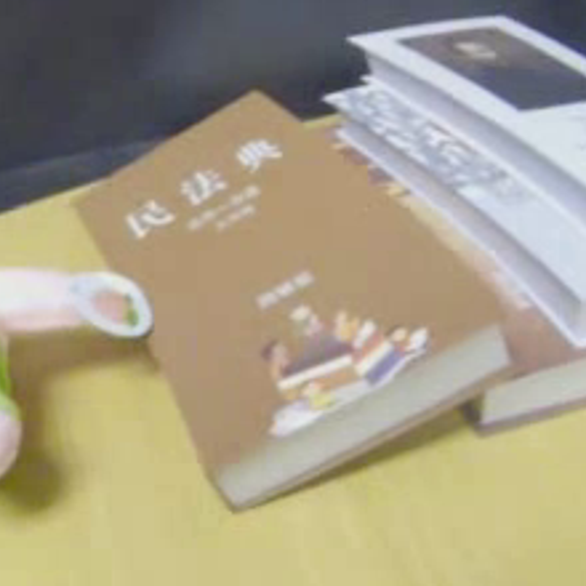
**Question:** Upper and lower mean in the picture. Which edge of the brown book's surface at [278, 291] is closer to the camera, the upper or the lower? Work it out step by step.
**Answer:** Normal (right, down, forward): x=-0.36, y=-0.65, z=-0.67
Result: the lower edge

